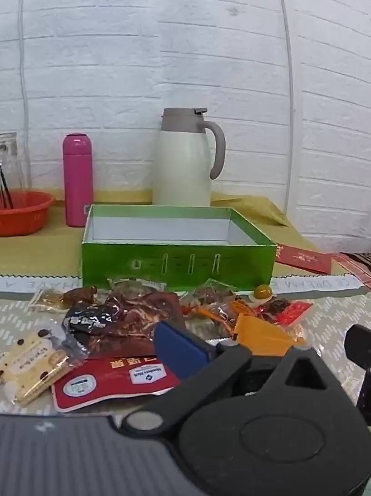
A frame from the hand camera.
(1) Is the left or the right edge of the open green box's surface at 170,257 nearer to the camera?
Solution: left
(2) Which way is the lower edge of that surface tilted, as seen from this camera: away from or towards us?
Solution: away
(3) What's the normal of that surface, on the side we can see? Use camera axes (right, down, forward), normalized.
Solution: (0.19, 0.38, -0.91)
